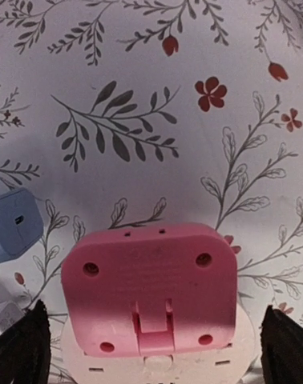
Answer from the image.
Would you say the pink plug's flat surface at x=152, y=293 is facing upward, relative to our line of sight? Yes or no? No.
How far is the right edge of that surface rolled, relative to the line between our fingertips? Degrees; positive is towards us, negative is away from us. -1
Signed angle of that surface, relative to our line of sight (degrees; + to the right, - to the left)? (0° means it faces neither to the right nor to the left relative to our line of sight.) 0
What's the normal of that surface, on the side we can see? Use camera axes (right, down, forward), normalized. (0.00, 0.15, -0.99)
